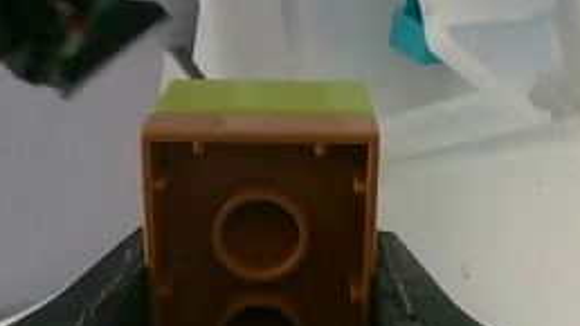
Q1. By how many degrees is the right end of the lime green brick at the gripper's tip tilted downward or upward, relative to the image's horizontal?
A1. 0 deg

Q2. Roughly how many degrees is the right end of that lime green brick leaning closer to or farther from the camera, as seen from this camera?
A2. 0 deg

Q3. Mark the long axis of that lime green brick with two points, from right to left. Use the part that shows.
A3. x=372, y=98 and x=156, y=98

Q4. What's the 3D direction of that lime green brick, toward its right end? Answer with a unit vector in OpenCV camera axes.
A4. x=1.00, y=0.00, z=0.03

